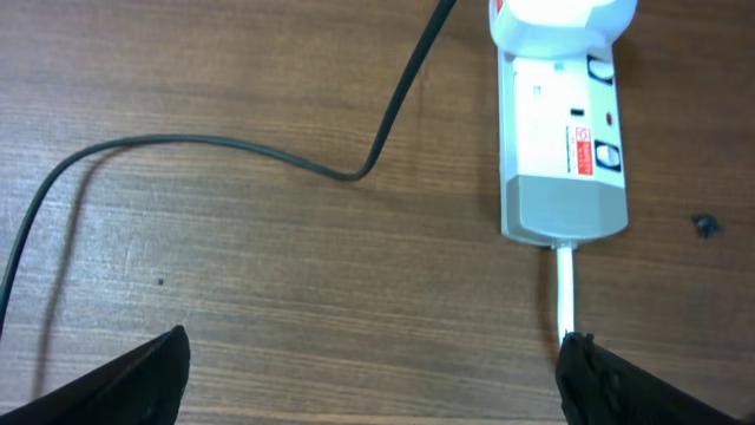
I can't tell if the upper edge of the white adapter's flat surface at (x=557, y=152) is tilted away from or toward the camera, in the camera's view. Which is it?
away
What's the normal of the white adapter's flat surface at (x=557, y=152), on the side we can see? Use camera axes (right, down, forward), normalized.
[0.07, -0.22, -0.97]
